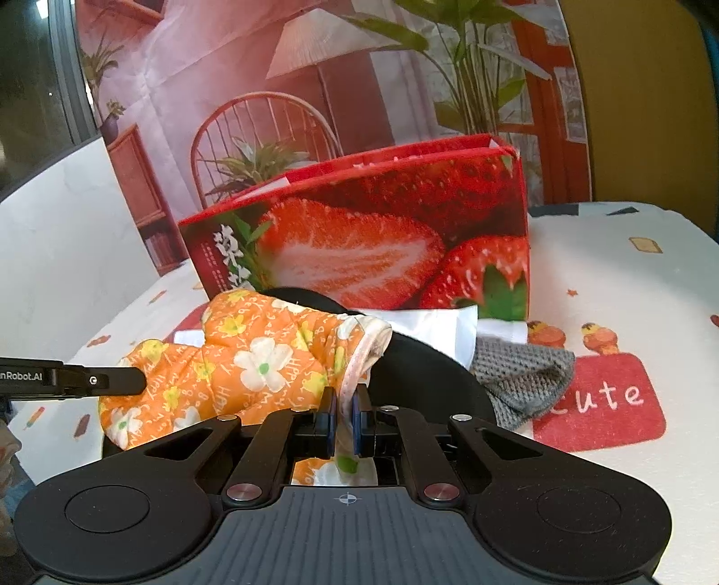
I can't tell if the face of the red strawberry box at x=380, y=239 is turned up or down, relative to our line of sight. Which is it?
down

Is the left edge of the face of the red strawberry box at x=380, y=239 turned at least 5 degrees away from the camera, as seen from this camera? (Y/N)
Y

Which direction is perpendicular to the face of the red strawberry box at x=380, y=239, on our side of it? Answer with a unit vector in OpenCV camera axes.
x=-0.31, y=0.49, z=-0.81

